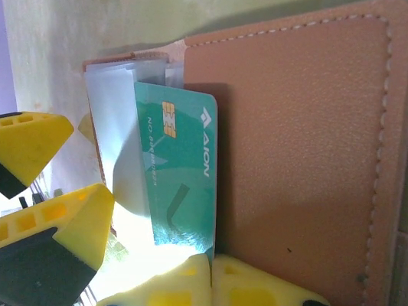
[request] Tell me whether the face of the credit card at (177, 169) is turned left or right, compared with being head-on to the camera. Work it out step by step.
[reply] Normal (right, down, forward): (-0.74, 0.22, -0.63)
Result: left
